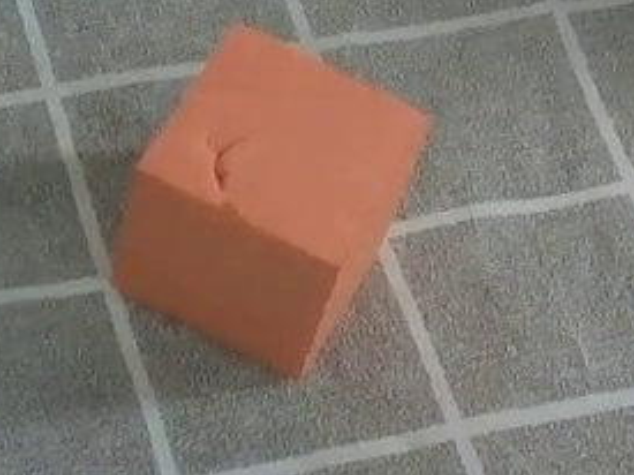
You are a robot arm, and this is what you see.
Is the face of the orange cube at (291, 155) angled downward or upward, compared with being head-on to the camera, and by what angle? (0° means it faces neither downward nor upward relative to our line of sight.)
37 degrees up
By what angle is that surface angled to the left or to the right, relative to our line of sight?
12 degrees right
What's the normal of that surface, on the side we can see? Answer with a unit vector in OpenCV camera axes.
x=0.19, y=-0.56, z=-0.81
